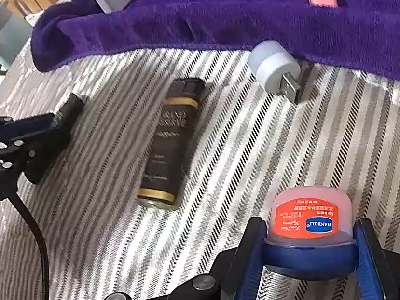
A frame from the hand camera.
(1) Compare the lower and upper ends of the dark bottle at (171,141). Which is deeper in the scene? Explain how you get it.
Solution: Ends: lower (157,208); upper (190,75)
Axis, upper to lower (right, down, forward): (-0.19, 0.92, -0.35)
Result: the upper end
